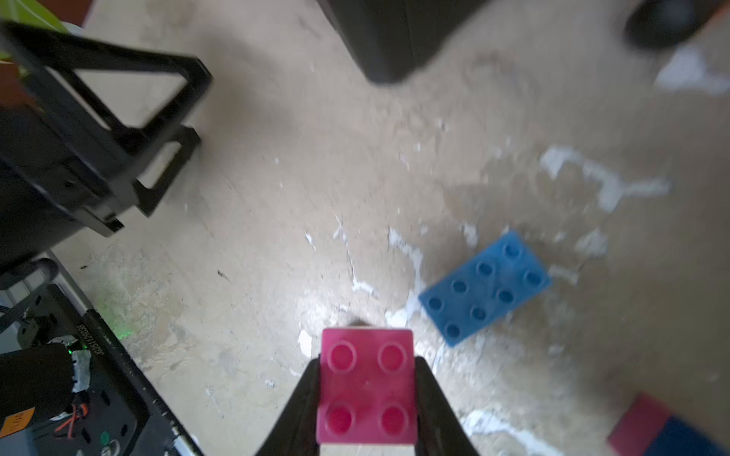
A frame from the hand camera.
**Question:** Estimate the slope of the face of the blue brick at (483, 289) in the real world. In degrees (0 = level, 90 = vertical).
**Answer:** 1 degree

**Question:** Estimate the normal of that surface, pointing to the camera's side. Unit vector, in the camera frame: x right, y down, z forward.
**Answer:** [-0.31, -0.09, -0.95]

